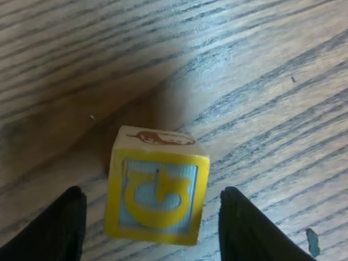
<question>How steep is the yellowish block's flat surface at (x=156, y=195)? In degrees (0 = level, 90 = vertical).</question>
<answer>2 deg</answer>
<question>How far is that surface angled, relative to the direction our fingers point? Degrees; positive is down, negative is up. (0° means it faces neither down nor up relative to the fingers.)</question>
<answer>-22</answer>
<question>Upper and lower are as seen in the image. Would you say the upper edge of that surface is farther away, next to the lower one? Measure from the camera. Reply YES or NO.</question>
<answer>NO</answer>
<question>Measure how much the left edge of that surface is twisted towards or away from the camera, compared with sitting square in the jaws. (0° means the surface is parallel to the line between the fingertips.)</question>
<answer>0 deg</answer>
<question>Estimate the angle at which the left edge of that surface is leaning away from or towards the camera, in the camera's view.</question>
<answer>Towards the camera by 2 deg</answer>
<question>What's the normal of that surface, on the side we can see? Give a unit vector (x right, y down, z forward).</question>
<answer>(0.08, 0.18, -0.98)</answer>
